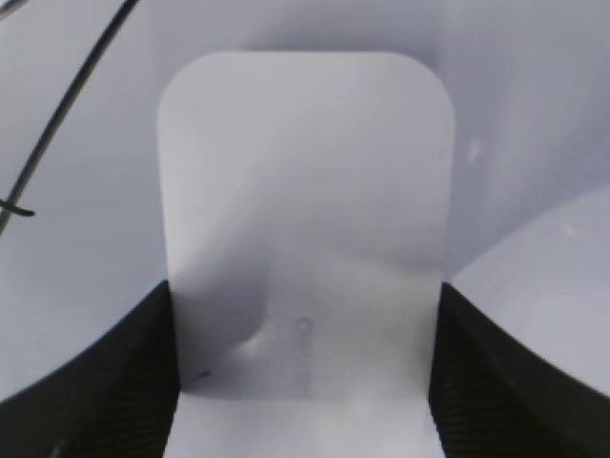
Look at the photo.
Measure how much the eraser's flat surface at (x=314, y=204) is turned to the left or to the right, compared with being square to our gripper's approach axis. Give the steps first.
Normal (right, down, forward): x=-0.02, y=0.29, z=-0.96
Fingers: x=-0.02, y=-0.45, z=0.89
Result: 3° left
